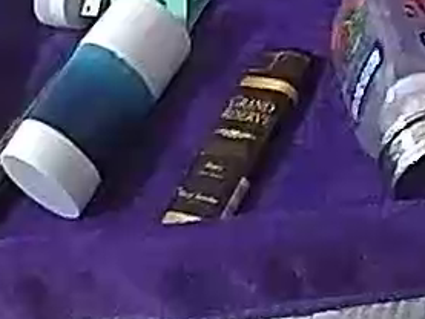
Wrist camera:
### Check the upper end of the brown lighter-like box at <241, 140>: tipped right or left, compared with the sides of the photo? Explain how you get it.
Ends: upper <302, 46>; lower <184, 237>
Result: right

